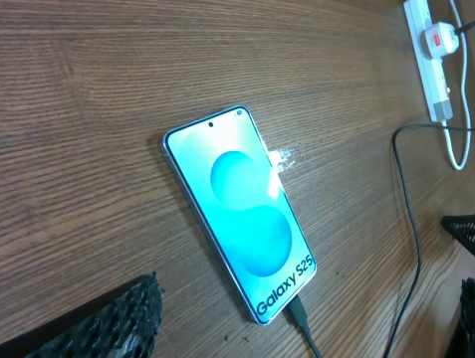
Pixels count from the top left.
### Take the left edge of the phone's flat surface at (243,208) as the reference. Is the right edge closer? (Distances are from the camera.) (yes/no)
No.

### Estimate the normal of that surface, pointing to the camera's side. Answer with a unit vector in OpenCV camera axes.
[0.55, -0.13, -0.83]

